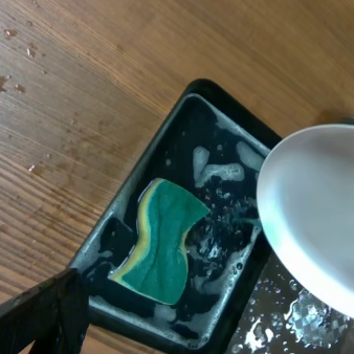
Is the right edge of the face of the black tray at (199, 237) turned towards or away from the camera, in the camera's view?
Away from the camera.
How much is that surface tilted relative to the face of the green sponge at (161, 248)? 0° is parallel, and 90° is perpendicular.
2°.
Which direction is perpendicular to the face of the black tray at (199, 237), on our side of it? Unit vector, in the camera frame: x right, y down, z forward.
[0.30, -0.07, -0.95]
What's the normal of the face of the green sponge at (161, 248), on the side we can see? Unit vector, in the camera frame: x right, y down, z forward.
[0.28, -0.05, -0.96]
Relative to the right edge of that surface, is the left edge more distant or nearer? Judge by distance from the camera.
Nearer.
